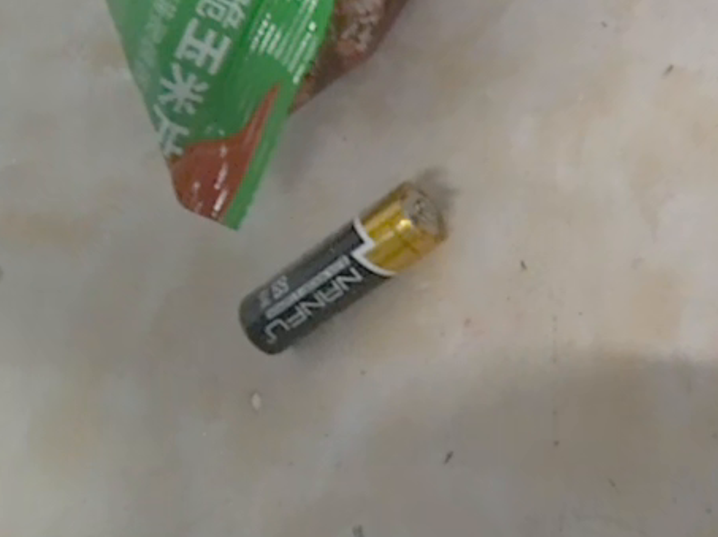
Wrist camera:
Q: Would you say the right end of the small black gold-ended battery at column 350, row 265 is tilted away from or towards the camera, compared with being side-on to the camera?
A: Towards
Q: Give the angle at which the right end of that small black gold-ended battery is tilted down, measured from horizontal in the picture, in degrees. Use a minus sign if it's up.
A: -34
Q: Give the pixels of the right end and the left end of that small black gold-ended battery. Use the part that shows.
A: column 450, row 197 and column 246, row 336
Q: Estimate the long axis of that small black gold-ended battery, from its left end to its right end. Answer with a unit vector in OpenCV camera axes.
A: x=0.73, y=-0.48, z=-0.48
